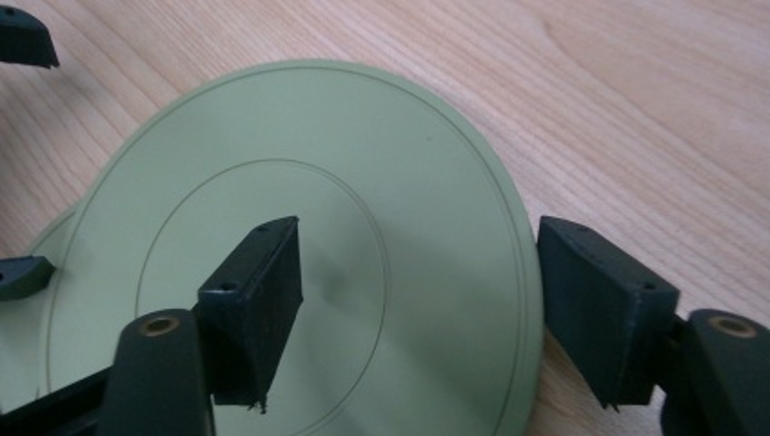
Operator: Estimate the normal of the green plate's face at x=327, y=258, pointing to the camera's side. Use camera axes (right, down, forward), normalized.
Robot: (-0.21, -0.25, -0.95)
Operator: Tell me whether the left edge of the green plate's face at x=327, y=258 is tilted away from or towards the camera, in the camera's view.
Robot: Away
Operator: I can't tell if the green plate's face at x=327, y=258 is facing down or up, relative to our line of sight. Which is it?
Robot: Up
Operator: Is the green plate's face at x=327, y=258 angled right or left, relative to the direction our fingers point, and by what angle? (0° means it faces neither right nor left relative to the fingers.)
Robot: 15° left
